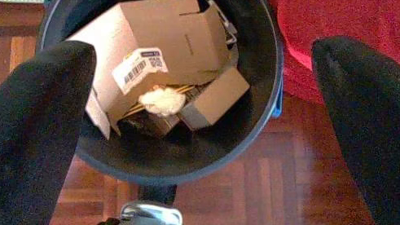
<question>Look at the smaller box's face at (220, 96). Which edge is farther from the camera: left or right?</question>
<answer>The right edge.</answer>
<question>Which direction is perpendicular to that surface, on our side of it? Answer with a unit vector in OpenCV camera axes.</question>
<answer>[0.14, 0.08, -0.99]</answer>
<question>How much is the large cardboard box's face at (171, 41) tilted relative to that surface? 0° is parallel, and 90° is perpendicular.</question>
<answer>46 degrees.</answer>
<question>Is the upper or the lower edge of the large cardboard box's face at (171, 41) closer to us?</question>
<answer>The upper edge.</answer>
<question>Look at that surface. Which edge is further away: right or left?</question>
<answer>The left edge.</answer>
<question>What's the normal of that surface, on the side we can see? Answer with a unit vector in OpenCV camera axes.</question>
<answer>[-0.26, 0.67, -0.69]</answer>
